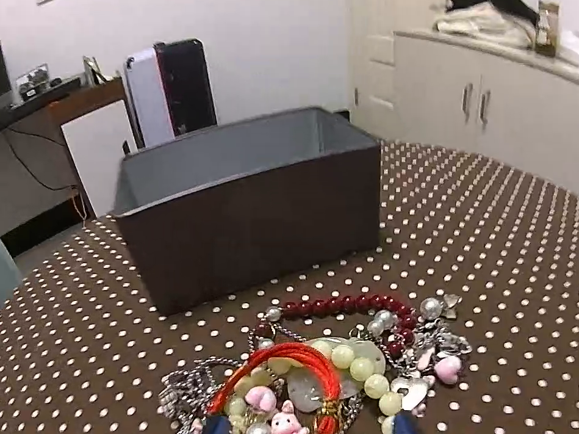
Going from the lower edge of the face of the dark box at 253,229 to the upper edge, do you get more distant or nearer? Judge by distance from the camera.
nearer
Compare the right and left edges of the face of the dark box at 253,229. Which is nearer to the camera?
left
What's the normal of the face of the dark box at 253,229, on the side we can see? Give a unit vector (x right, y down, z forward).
(0.33, 0.45, -0.83)
